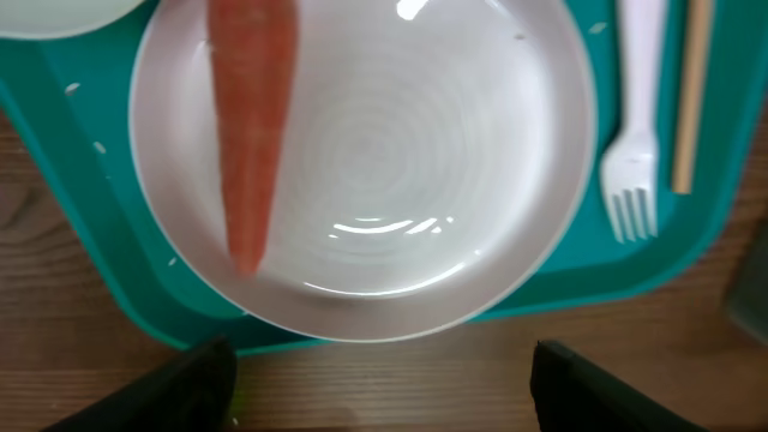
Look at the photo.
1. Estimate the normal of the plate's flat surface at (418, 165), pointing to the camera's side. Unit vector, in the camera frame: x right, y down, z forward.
(0.03, 0.44, -0.90)
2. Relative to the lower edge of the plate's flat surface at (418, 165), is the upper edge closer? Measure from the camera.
yep
